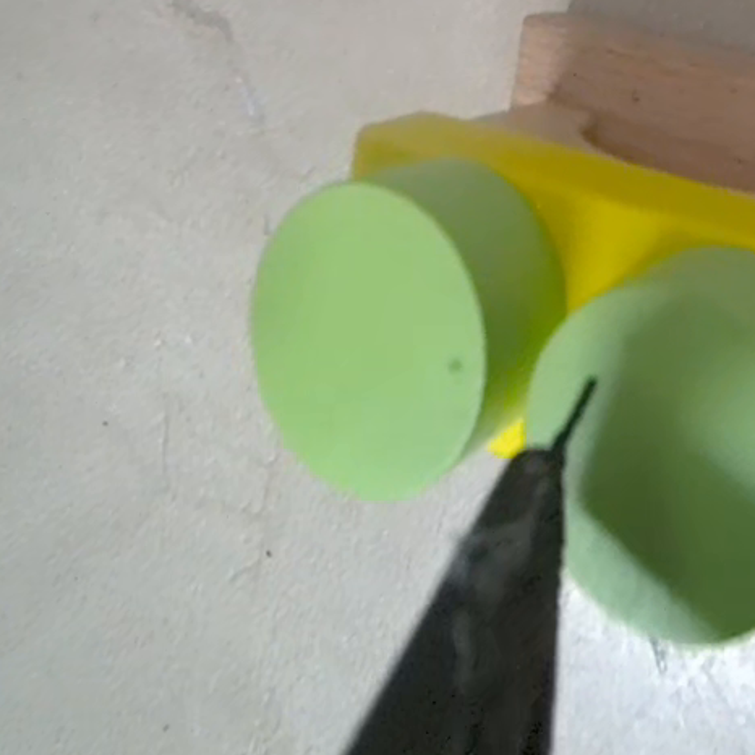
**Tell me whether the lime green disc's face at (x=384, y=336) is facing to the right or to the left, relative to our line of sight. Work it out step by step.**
Normal (right, down, forward): x=-0.61, y=0.28, z=-0.74
Result: Left.

